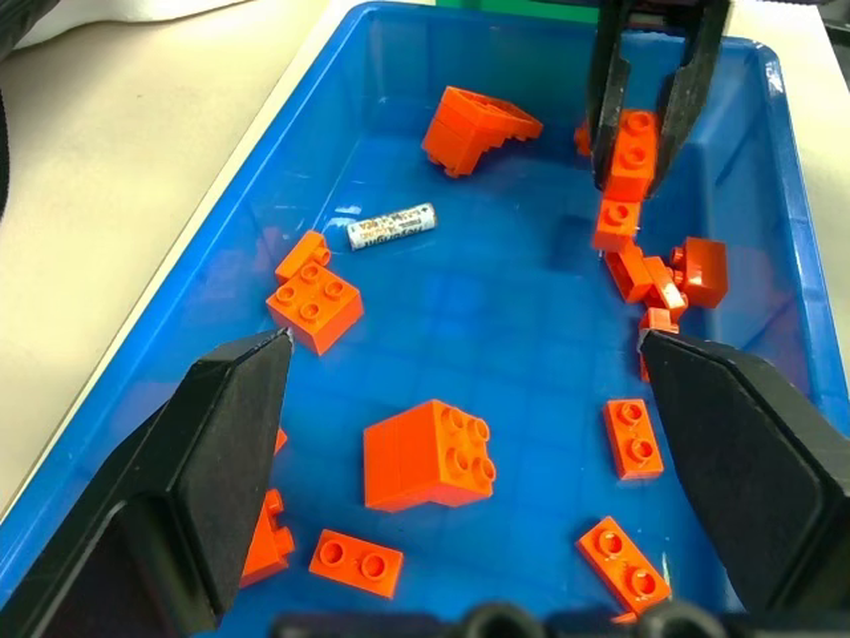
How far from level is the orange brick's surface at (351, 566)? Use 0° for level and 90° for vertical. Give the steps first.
Normal (right, down, forward): x=0.00, y=-0.46, z=-0.89
Up: x=-0.04, y=-0.56, z=-0.83
Result: 7 deg.

